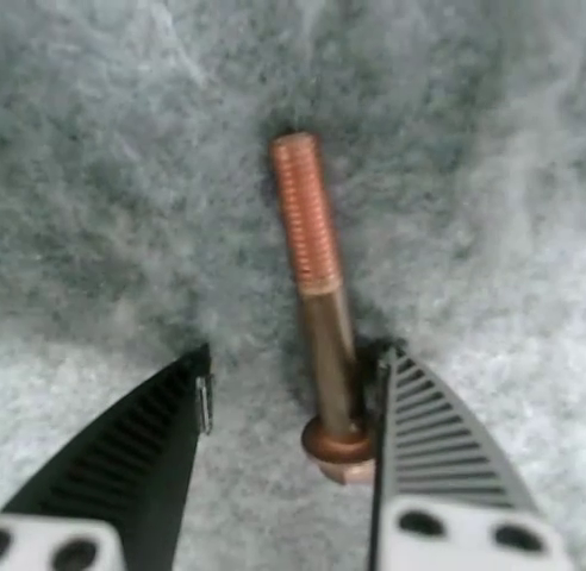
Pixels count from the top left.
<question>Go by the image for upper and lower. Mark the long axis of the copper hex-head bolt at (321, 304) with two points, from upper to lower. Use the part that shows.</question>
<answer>(292, 134) and (351, 482)</answer>
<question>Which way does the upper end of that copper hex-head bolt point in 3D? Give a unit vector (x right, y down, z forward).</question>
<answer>[-0.17, -0.93, -0.34]</answer>
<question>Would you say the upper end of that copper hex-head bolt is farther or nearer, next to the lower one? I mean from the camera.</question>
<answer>Nearer</answer>
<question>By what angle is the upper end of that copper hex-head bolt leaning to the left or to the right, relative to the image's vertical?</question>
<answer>To the left by 10 deg</answer>
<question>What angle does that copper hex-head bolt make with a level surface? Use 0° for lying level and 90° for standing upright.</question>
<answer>6 deg</answer>
